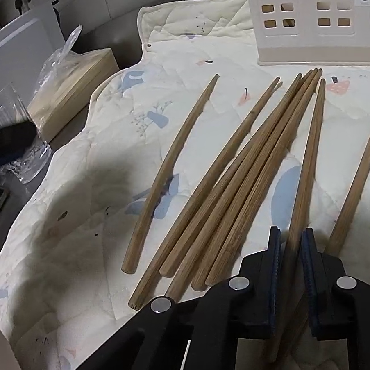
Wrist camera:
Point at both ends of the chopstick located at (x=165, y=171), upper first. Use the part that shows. (x=218, y=74) and (x=125, y=273)
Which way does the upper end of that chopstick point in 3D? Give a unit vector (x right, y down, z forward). [0.31, -0.77, 0.56]
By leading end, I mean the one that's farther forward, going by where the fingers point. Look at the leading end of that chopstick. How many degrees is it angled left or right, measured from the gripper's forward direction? Right by 4°.
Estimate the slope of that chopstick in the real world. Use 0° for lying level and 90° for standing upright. 0°.
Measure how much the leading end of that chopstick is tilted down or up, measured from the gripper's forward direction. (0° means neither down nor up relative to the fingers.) Up by 33°.
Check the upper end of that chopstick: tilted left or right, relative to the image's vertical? Right.
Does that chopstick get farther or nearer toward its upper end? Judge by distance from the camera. Farther.
